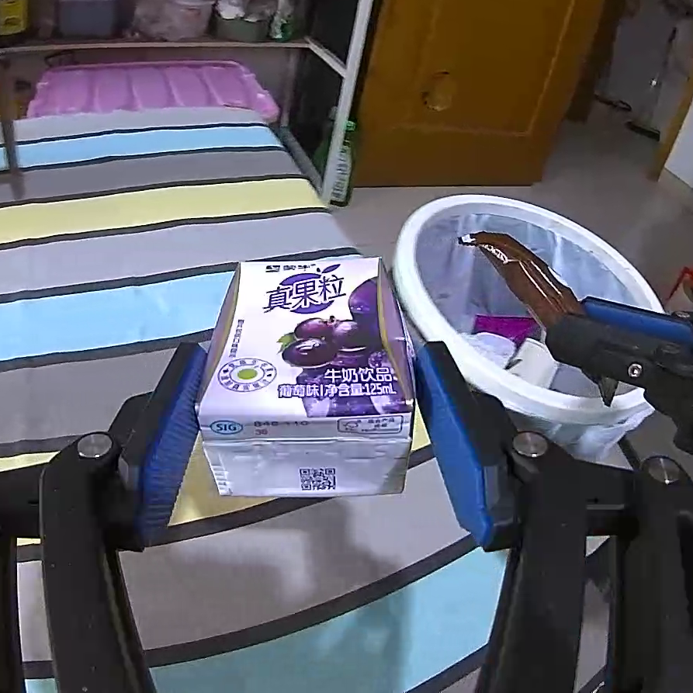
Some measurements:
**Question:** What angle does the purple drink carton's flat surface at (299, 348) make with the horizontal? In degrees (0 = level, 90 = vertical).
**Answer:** 14 deg

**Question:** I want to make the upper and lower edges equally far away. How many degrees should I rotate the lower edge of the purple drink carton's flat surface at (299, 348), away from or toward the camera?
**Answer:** turn it away from the camera by 48 deg

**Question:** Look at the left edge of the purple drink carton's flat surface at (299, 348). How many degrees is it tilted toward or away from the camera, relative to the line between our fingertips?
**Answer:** away by 2 deg

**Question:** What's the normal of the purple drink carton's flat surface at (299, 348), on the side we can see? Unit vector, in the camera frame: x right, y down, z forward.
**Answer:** x=0.02, y=-0.75, z=-0.67

